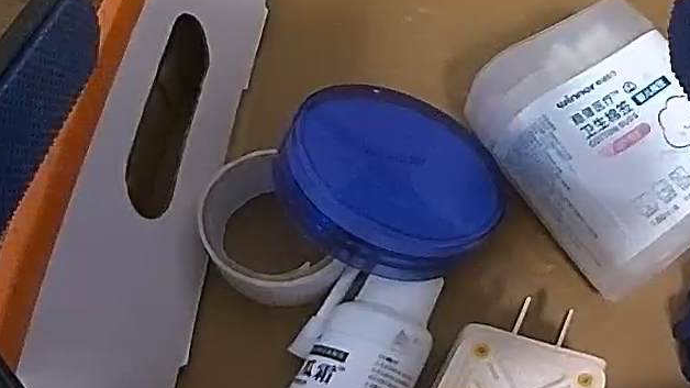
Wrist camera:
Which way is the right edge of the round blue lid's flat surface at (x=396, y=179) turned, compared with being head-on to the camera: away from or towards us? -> Away from us
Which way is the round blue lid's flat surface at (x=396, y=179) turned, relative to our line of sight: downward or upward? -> Upward
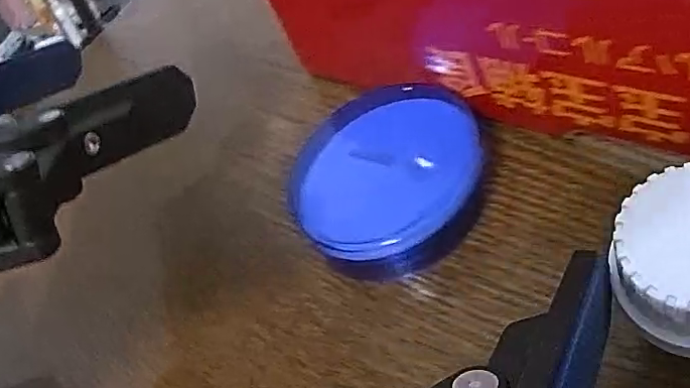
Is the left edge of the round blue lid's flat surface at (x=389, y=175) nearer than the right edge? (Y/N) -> N
